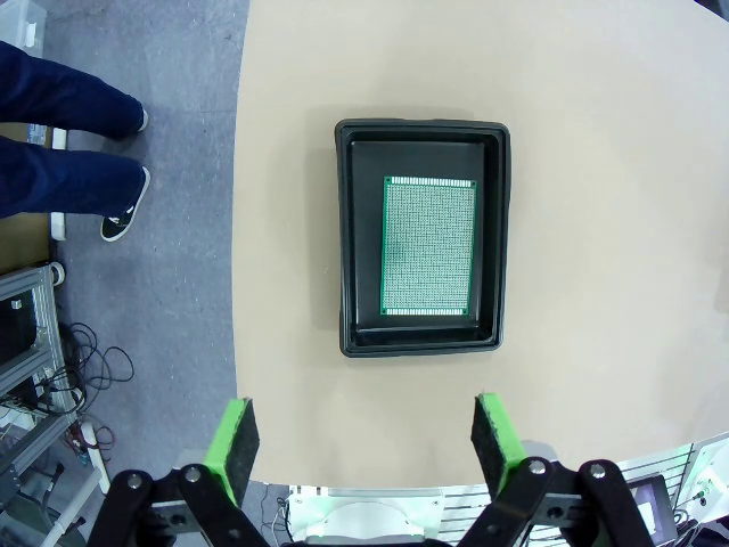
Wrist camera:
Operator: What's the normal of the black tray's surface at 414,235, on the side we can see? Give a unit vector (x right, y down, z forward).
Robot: [0.04, 0.21, -0.98]
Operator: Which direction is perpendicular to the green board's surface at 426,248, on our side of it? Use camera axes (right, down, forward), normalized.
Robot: [0.03, 0.21, -0.98]
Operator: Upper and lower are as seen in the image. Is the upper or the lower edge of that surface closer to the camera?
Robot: upper
